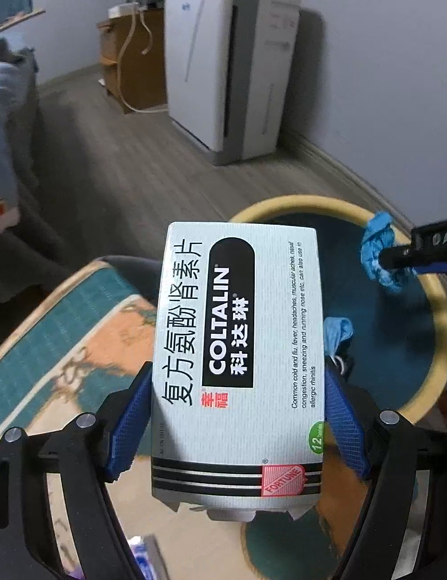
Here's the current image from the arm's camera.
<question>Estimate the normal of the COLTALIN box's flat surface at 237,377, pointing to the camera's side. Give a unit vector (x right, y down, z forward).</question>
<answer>x=-0.04, y=-0.32, z=-0.94</answer>
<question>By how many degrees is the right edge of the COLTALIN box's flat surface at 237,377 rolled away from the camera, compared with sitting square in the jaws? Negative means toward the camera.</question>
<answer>0</answer>
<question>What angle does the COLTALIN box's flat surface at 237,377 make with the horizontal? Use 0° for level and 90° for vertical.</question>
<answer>14 degrees</answer>
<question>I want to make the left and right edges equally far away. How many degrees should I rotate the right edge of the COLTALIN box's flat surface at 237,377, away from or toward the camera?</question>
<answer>0 degrees</answer>
